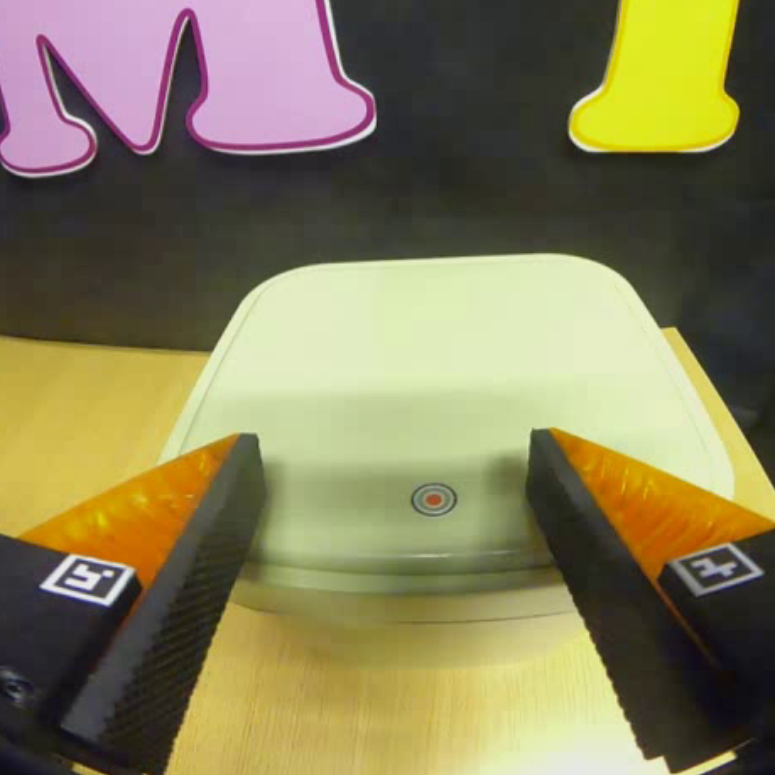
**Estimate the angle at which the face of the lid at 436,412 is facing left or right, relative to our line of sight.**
Left by 2 degrees.

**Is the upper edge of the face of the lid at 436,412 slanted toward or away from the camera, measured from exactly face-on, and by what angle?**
Away by 39 degrees.

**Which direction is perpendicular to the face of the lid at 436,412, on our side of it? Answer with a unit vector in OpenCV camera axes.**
x=-0.08, y=-0.67, z=-0.74

